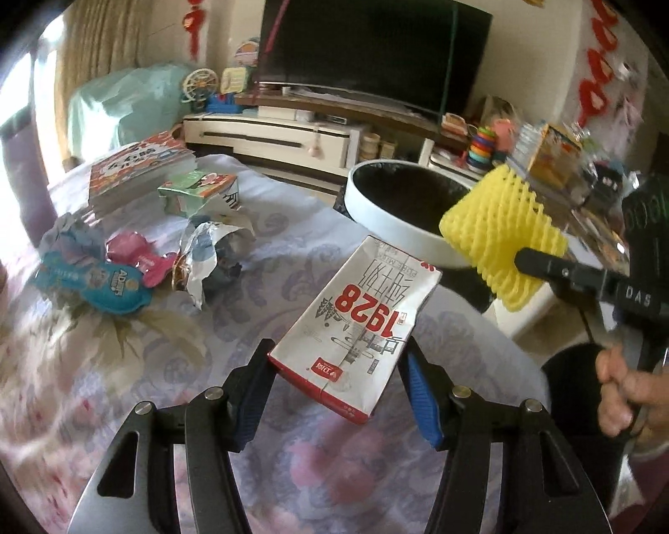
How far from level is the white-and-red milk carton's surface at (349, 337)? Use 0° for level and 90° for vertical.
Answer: 6 degrees
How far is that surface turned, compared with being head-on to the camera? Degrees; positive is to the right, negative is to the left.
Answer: 7
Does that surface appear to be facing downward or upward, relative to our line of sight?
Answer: Up
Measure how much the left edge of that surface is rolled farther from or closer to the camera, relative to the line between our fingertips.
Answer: Closer by 3 degrees
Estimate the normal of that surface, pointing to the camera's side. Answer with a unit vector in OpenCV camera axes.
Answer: x=0.06, y=-0.64, z=-0.76
